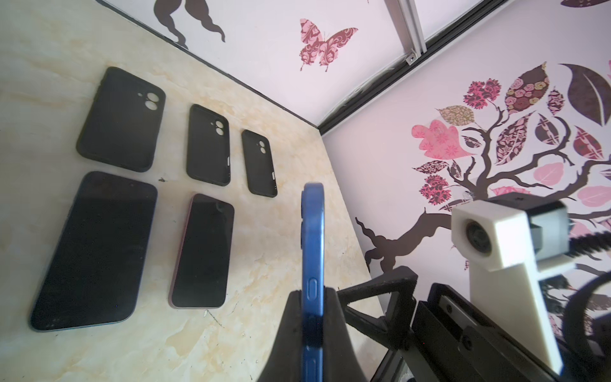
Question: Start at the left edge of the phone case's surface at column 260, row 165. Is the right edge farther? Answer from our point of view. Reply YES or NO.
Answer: YES

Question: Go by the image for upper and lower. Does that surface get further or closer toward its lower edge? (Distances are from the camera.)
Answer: closer

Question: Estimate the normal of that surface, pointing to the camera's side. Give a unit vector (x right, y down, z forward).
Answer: x=0.74, y=-0.42, z=-0.52

